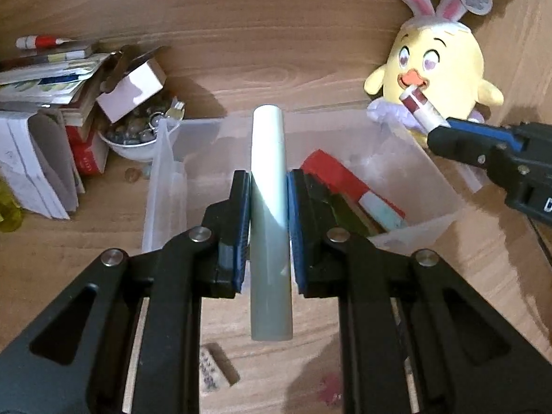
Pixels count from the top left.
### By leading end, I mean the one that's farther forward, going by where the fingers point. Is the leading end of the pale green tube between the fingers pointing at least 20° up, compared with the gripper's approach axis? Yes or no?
yes

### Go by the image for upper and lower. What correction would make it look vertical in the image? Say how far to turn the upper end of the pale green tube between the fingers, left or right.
0°

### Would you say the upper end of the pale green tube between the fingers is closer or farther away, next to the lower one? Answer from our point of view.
farther away

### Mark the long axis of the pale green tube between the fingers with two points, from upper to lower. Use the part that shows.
<269, 104> and <270, 341>

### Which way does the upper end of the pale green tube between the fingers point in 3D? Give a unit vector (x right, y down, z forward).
[-0.01, -0.96, 0.26]

